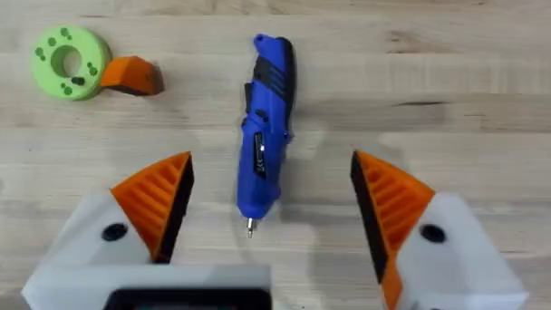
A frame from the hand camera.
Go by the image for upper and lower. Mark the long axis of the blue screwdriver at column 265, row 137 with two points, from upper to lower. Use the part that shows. column 280, row 37 and column 249, row 236
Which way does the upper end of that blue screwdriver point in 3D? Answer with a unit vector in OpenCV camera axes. x=0.16, y=-0.99, z=-0.01
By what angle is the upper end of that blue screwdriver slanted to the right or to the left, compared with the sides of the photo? Right by 9 deg.
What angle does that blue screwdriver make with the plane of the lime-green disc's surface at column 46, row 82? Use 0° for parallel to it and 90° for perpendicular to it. 3 deg.
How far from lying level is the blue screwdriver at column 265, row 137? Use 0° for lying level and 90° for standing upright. 3 deg.
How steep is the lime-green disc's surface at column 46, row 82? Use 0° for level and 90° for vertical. 0 deg.
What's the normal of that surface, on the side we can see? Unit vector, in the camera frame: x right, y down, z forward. x=-0.02, y=0.07, z=-1.00
